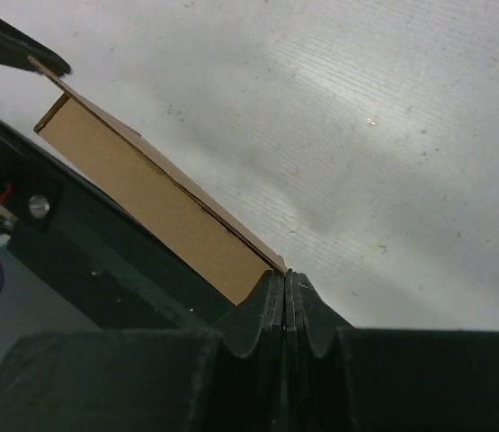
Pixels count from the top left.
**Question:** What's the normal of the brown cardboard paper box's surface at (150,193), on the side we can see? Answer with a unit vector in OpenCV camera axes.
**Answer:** (-0.10, -0.04, -0.99)

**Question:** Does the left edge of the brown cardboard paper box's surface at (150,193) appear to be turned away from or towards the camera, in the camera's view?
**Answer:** Away from the camera.

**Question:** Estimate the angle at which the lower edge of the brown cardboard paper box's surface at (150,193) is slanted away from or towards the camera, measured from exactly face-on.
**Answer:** Towards the camera by 6 degrees.

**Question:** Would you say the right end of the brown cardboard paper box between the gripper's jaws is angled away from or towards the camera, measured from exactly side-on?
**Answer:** Towards the camera.

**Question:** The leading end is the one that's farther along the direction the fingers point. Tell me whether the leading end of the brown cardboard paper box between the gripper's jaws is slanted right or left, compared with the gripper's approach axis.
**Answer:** Left.

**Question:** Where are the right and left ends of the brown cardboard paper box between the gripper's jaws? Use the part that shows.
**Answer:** (269,291) and (12,73)

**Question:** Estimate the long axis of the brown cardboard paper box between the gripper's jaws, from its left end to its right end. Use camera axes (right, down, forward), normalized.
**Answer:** (0.76, 0.64, -0.10)

